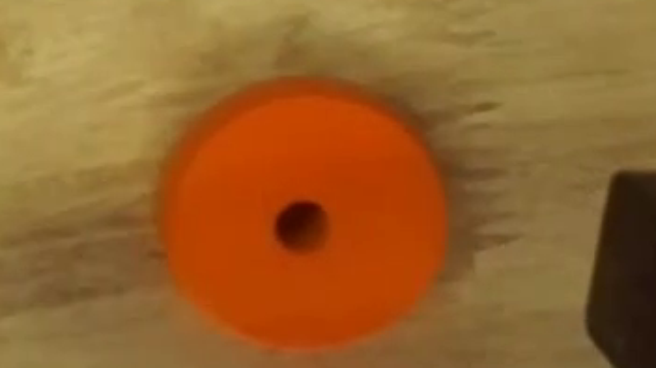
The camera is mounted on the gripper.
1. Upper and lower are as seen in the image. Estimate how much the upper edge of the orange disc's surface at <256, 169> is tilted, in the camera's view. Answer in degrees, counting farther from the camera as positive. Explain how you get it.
Normal (right, down, forward): (0.17, 0.33, -0.93)
Result: -19
